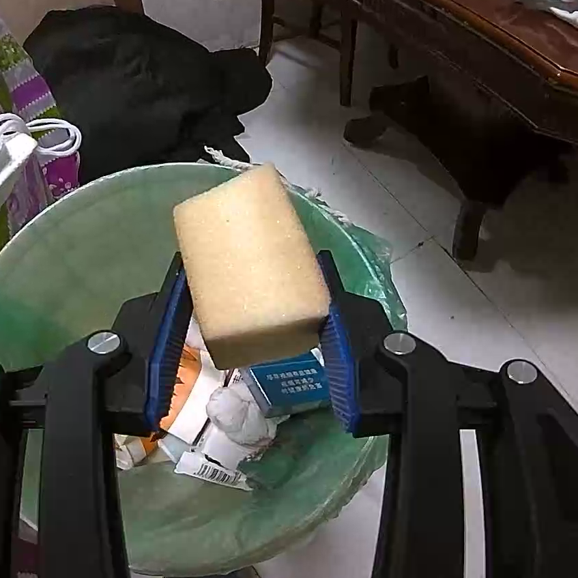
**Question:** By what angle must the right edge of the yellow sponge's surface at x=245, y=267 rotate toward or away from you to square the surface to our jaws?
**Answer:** turn it away from me by 9 degrees

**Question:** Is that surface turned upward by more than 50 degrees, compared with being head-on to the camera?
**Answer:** no

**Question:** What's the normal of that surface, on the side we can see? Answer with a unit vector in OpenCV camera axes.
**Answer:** [-0.08, -0.37, -0.92]

